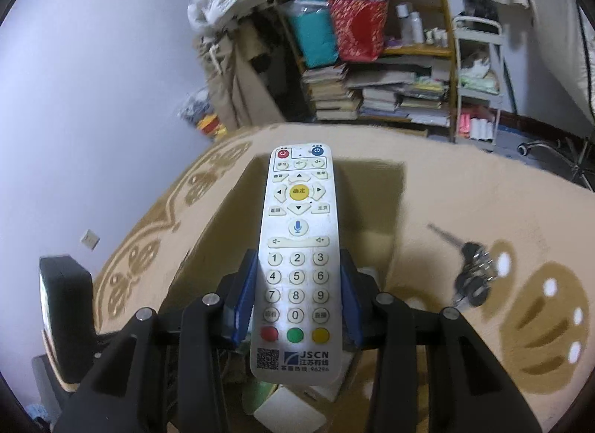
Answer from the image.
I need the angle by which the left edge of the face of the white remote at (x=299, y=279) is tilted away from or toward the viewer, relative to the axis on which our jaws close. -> away by 4 deg
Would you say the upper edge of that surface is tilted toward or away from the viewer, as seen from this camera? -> away
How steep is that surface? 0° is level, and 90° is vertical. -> 17 deg
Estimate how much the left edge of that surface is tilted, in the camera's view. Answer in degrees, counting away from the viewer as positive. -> 3
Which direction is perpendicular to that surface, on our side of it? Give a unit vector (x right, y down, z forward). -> (-0.06, -0.49, -0.87)
